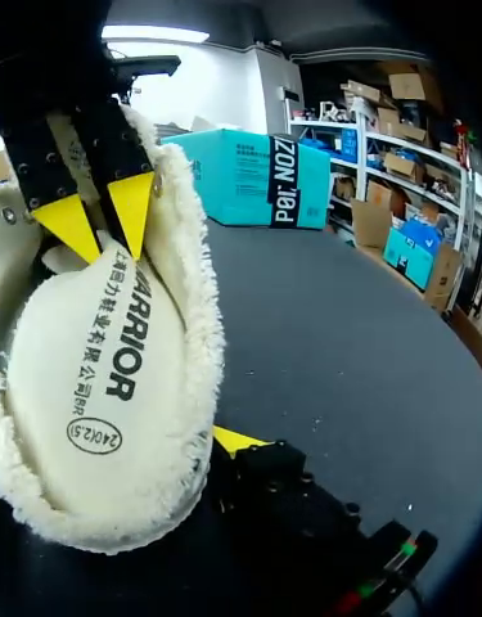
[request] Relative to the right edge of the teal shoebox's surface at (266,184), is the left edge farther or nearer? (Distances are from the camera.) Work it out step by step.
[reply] Normal (right, down, forward): [0.44, 0.55, -0.71]
Result: Nearer.
